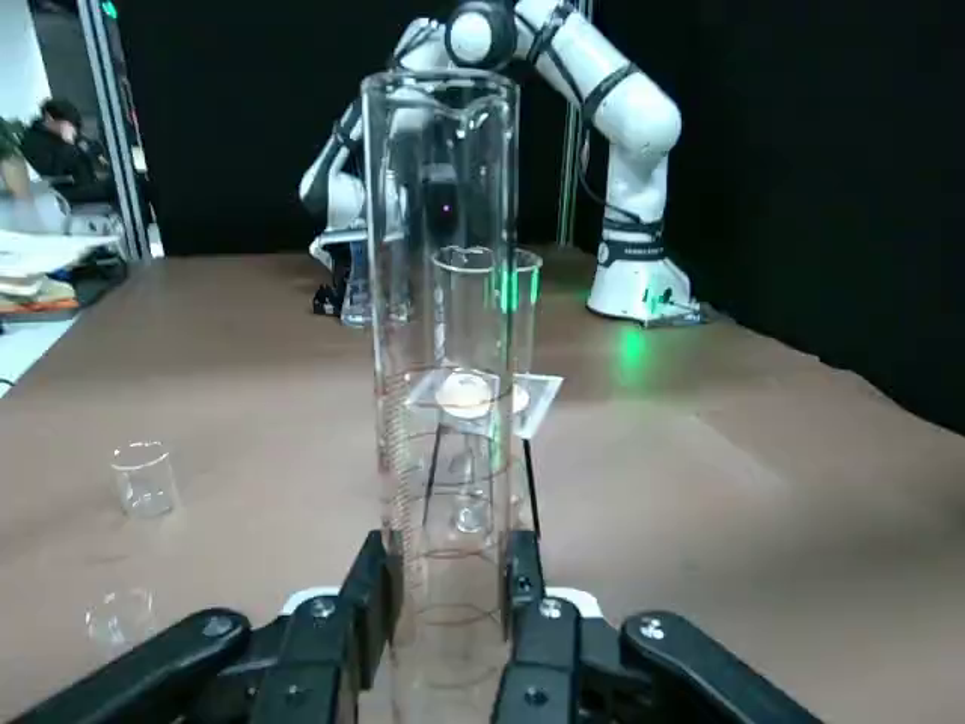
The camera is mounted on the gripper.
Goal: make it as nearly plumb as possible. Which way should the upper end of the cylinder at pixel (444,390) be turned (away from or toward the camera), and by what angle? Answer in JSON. {"turn": "toward", "degrees": 11}
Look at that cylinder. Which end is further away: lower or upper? Lower.
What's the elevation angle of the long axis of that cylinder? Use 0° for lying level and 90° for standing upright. 79°.
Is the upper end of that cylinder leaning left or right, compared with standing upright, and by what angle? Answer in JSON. {"direction": "left", "degrees": 1}
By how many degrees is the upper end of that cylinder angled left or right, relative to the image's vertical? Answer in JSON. {"direction": "left", "degrees": 1}
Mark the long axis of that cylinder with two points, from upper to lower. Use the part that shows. (440,69) and (448,723)
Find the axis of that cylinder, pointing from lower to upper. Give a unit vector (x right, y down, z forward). (0.00, -0.98, -0.21)
